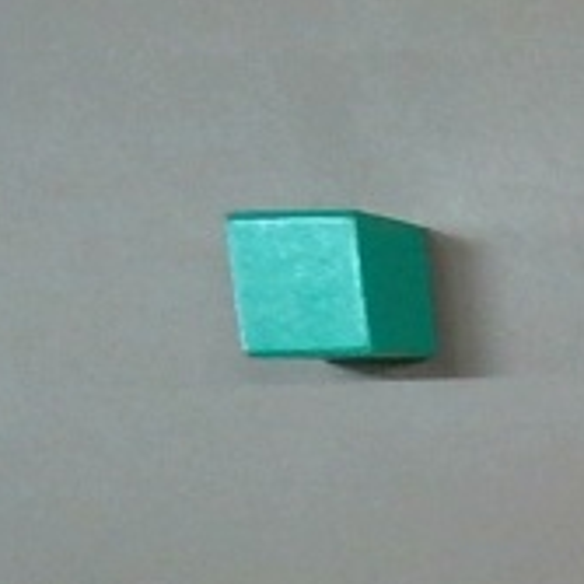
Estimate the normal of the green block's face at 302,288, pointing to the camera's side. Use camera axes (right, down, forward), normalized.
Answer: x=-0.49, y=-0.02, z=-0.87
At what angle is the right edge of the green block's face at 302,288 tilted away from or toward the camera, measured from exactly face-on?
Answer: 29 deg toward.
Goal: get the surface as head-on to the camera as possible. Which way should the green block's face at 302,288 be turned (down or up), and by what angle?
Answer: Turn it 1 deg down.
